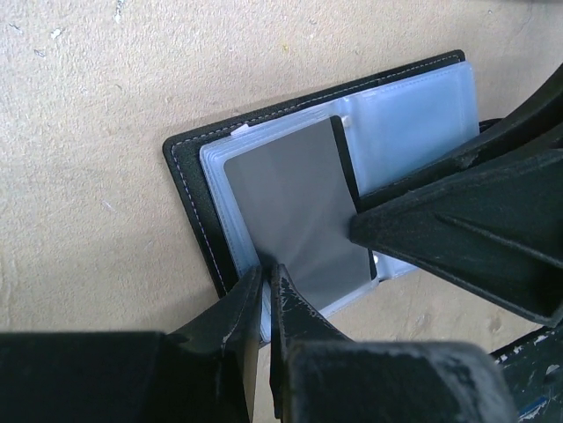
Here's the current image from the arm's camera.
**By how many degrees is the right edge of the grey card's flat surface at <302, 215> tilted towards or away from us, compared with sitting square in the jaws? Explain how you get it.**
Normal (right, down, forward): [0.37, 0.21, -0.91]
Line between the fingertips: [1.00, 0.00, 0.00]
Result: 21 degrees away.

